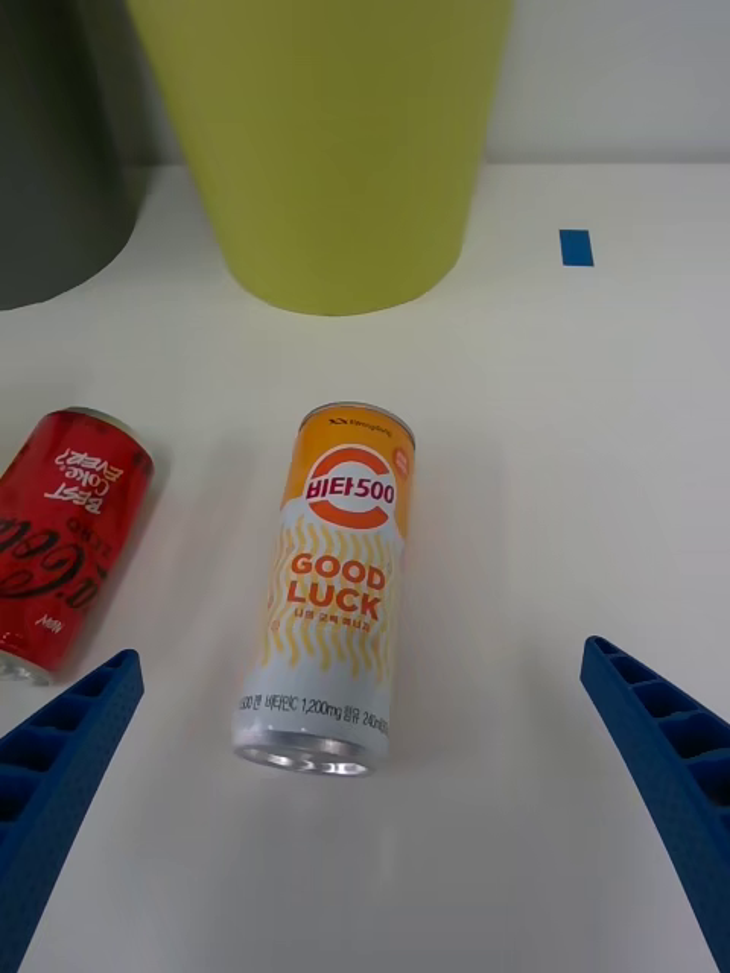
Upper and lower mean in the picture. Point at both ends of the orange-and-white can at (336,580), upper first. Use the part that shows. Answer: (362,404) and (307,771)
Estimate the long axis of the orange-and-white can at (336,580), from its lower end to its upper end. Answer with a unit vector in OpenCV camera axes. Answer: (0.11, -0.84, 0.54)
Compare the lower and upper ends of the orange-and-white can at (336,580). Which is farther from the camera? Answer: upper
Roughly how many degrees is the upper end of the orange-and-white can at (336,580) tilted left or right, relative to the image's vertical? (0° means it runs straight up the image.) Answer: 8 degrees right
